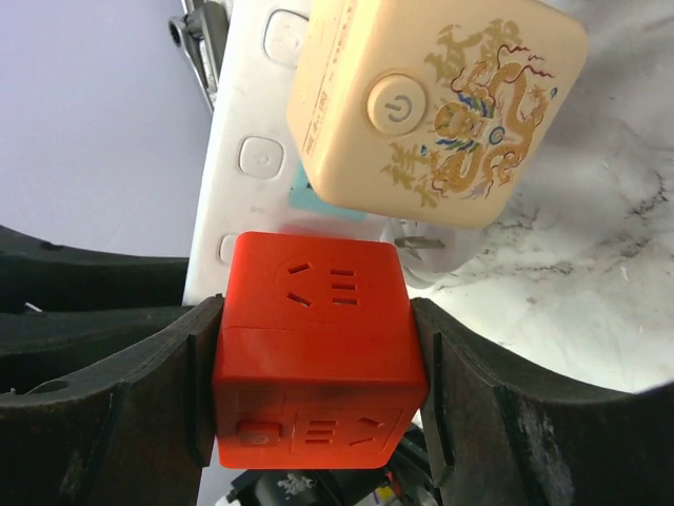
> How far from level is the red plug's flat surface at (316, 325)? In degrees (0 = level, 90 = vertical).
88°
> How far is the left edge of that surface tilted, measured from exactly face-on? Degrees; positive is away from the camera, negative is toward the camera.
-7
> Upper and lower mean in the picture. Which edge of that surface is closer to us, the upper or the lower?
Lower
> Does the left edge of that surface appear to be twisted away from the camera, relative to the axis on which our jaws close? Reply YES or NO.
NO
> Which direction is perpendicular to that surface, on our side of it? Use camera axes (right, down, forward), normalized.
[0.13, -0.74, -0.66]
